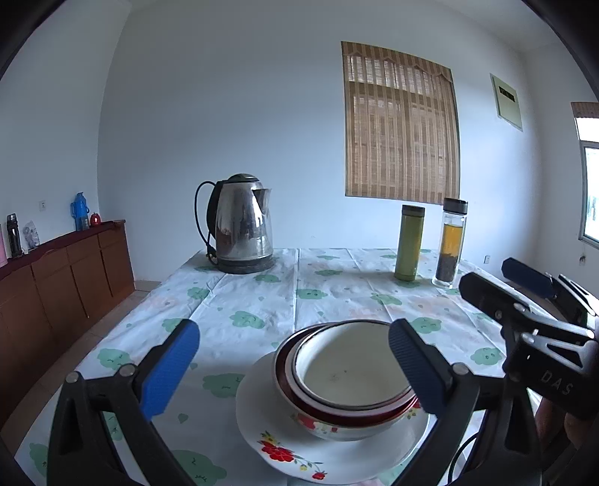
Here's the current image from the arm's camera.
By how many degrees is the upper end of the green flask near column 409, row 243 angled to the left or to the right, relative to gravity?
0 degrees
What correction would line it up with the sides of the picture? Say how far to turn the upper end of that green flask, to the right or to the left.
turn it 7 degrees left
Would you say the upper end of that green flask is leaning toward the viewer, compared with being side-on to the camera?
yep
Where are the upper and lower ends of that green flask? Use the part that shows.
column 413, row 205 and column 403, row 281
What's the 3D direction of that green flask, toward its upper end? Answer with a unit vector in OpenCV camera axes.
x=0.02, y=-0.97, z=-0.22
